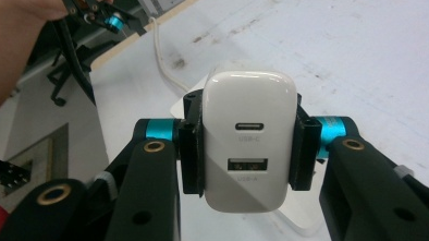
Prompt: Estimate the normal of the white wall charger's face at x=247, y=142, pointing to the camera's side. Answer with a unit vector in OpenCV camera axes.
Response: x=-0.04, y=0.27, z=-0.96

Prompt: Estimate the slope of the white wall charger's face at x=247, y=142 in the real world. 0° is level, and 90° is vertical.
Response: 55 deg

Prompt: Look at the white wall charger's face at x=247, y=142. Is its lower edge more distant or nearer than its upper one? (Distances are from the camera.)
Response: More distant

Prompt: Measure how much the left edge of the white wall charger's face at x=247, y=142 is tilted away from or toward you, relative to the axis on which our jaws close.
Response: 1 deg away from me

